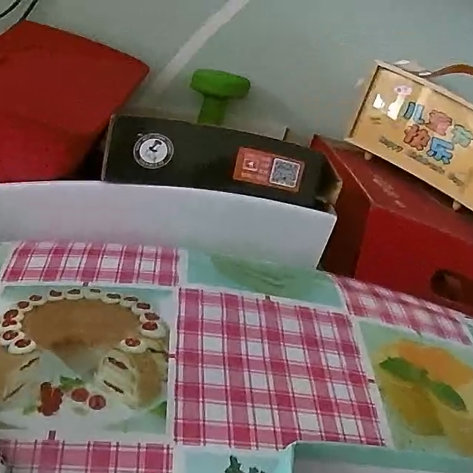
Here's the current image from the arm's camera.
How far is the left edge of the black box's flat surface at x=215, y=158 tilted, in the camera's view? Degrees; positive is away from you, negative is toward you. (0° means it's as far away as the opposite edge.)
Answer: -12
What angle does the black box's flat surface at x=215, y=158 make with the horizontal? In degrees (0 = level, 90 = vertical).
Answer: 70°.
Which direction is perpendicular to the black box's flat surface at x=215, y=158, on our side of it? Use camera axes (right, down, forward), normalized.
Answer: x=0.25, y=0.19, z=-0.95
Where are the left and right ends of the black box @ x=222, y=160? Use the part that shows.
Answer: x=105, y=146 and x=336, y=188
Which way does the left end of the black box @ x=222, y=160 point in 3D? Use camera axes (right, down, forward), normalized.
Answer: x=-0.94, y=-0.16, z=-0.29
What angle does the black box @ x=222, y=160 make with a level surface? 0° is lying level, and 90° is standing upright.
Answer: 5°.
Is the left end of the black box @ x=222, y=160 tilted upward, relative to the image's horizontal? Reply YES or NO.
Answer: YES
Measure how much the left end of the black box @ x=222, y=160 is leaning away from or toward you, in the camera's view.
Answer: Toward by 14°.
